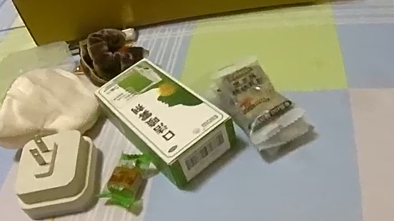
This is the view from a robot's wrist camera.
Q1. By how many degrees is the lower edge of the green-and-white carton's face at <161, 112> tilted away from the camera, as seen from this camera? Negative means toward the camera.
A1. -46

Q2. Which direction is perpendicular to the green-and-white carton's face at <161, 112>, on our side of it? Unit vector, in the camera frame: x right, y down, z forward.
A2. x=-0.22, y=-0.69, z=-0.69

